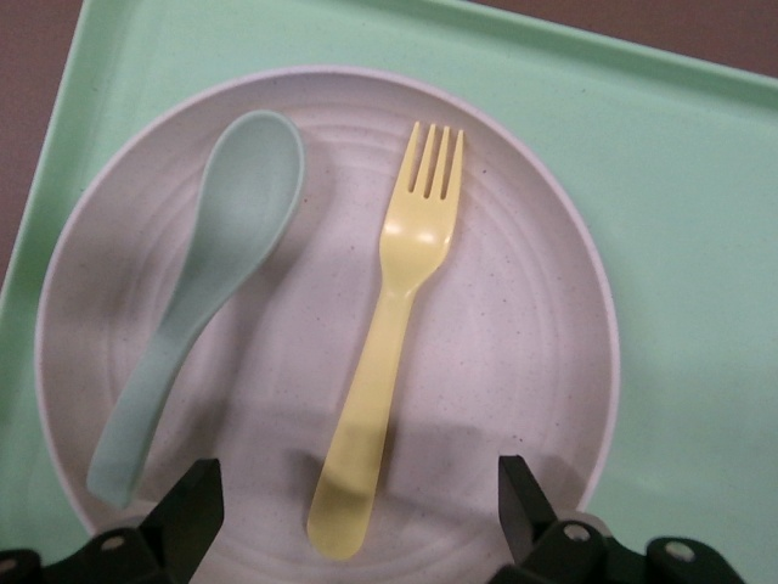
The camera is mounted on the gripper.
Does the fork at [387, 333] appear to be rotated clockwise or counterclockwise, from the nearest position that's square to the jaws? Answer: clockwise
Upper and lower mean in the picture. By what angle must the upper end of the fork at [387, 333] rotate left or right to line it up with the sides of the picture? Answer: turn it 15° left
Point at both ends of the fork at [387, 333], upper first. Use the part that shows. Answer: [443, 126] and [326, 557]
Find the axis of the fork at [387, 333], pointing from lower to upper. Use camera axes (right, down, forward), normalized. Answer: (0.26, -0.96, -0.04)
